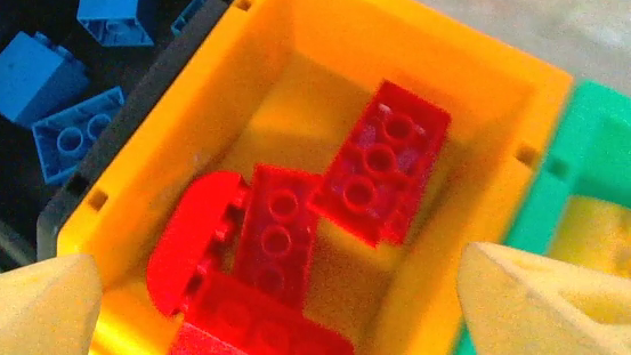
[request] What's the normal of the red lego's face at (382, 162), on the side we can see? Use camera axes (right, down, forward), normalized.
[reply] [0.01, -0.13, -0.99]
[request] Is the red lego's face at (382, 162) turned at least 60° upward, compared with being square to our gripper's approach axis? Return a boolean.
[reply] false
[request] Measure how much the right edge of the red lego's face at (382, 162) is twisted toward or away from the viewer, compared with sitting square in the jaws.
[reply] toward by 4°
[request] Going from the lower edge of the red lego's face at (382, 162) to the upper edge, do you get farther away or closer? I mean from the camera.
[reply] farther away
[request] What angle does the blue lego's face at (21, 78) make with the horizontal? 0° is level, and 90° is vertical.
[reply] 2°
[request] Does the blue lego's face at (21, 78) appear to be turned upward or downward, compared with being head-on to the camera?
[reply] up
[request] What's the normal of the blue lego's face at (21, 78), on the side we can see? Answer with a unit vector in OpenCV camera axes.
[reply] [0.03, -0.15, -0.99]
